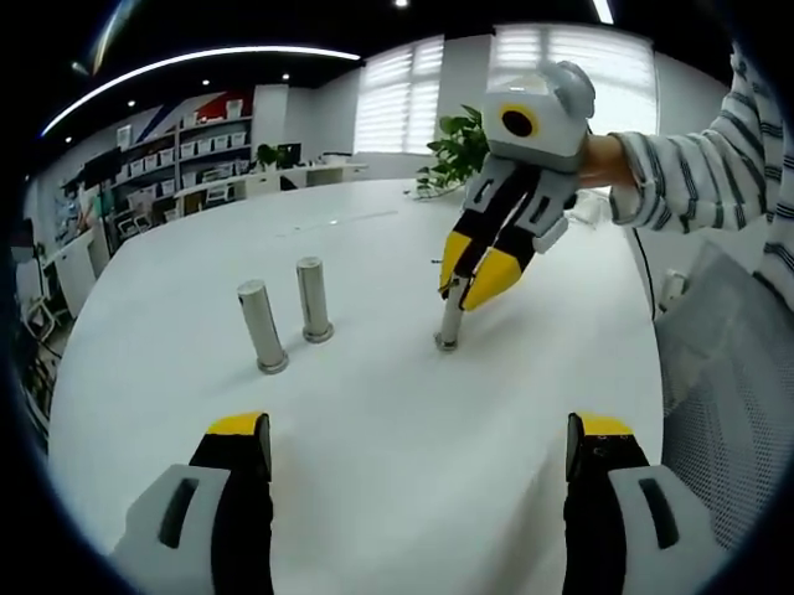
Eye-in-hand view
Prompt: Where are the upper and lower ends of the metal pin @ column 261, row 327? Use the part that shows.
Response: column 250, row 280 and column 276, row 373

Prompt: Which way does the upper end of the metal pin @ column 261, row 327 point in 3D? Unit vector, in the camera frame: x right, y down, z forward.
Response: (0.06, -0.86, -0.51)

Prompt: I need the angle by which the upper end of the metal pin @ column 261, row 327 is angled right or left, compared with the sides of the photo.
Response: left by 16 degrees

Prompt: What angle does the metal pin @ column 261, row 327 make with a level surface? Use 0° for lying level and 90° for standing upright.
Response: 89 degrees

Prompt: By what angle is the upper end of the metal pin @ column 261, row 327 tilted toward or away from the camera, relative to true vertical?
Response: 0 degrees

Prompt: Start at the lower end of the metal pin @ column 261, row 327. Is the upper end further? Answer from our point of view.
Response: no

